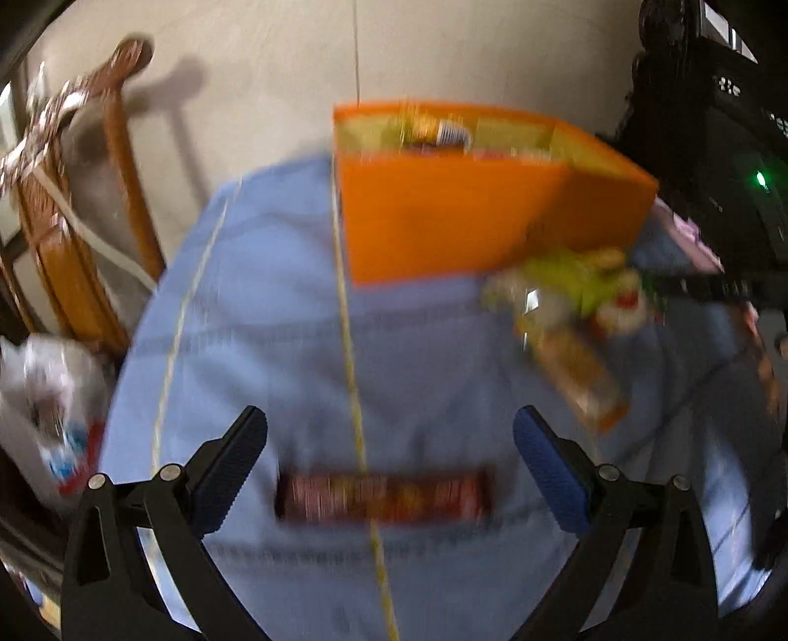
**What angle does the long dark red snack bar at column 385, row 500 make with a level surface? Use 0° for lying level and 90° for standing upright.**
0 degrees

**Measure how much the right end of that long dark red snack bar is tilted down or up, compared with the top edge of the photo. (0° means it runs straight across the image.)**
1 degree down

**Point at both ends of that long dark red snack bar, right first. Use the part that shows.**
column 495, row 494 and column 276, row 492

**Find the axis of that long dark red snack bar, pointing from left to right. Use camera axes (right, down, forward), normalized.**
x=1.00, y=0.01, z=0.01

